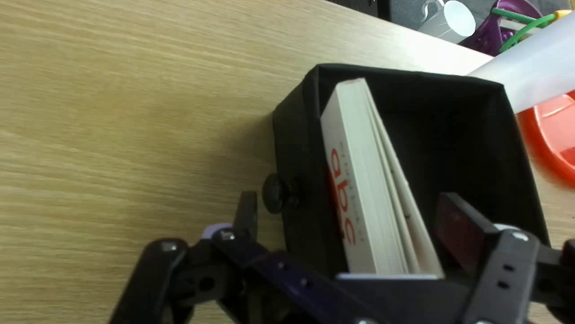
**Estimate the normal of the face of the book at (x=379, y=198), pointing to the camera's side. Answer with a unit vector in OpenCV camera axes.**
(-0.03, -0.15, -0.99)

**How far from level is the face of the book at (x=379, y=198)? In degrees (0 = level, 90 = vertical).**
25 degrees

